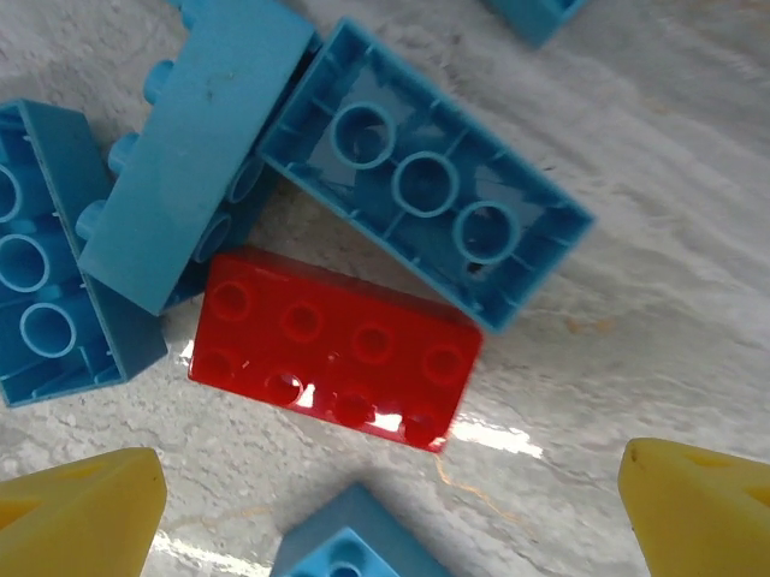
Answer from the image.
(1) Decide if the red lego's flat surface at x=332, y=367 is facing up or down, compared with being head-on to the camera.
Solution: down
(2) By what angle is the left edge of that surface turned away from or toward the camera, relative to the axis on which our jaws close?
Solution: 2 deg away from the camera
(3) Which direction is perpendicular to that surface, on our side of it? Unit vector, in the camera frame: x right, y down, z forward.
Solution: x=-0.04, y=0.22, z=-0.97
